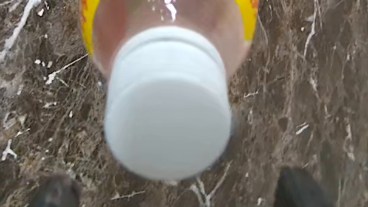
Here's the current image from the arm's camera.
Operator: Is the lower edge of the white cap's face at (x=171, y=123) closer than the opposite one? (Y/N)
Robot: N
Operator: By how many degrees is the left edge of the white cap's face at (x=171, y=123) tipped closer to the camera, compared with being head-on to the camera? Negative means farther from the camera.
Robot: 2
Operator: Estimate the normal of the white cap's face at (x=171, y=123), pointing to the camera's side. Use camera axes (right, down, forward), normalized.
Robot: [0.05, 0.55, -0.83]
